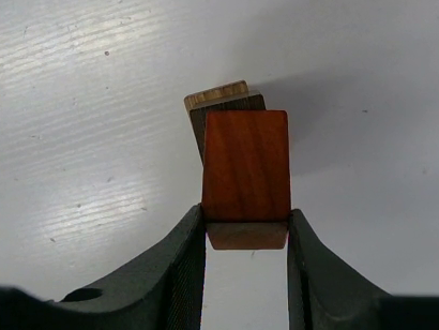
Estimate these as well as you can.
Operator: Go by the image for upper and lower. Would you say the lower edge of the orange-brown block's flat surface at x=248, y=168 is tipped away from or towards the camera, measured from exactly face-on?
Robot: Towards the camera
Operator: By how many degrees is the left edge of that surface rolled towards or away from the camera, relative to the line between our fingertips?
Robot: Towards the camera by 5 degrees
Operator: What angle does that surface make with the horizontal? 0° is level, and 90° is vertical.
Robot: 34 degrees
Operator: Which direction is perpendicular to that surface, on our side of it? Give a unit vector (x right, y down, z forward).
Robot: (-0.01, -0.34, -0.94)
